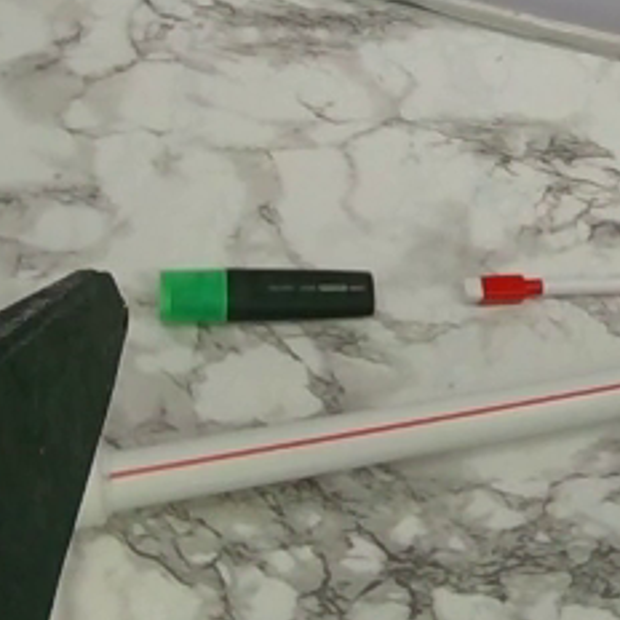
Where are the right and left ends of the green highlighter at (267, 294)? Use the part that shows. (372, 294) and (159, 294)
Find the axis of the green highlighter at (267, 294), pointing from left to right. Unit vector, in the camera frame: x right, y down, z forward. (0.99, 0.01, 0.15)
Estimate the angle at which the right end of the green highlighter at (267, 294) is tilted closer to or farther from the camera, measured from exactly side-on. 7° farther
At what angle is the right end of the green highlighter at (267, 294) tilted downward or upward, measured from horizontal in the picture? 0°
